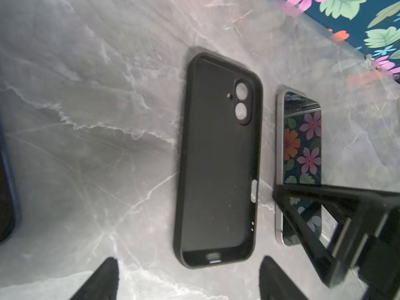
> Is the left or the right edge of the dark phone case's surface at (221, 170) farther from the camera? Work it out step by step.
Normal (right, down, forward): (0.56, -0.06, -0.82)
Result: The right edge
